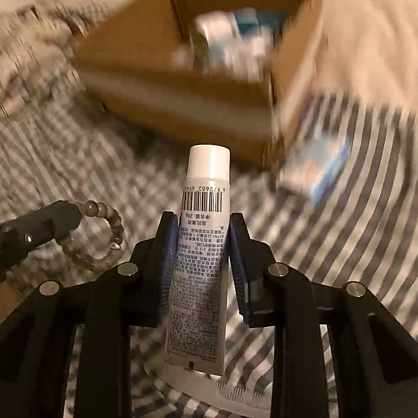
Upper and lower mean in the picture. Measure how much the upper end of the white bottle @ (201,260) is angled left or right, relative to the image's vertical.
Right by 4°

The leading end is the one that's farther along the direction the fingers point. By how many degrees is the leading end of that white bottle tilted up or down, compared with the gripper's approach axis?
Up by 55°

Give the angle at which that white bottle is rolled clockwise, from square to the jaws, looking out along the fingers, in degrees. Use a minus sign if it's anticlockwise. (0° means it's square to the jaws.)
5

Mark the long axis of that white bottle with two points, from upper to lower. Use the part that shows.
(209,144) and (192,374)

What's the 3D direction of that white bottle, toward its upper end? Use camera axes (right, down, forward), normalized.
x=0.06, y=-0.99, z=0.13

